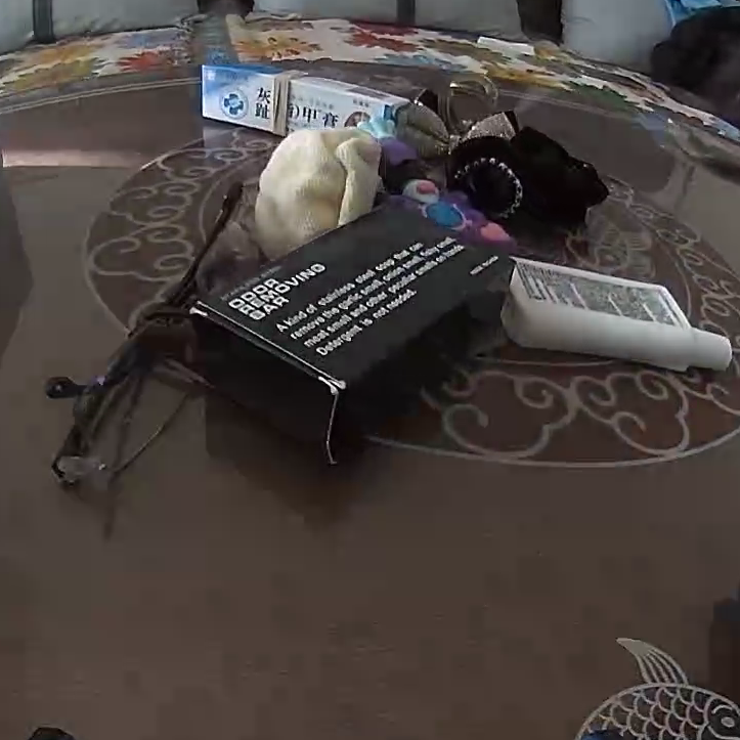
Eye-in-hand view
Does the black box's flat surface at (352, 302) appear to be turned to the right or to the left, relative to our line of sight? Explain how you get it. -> Normal (right, down, forward): [0.13, -0.73, -0.67]
Result: right
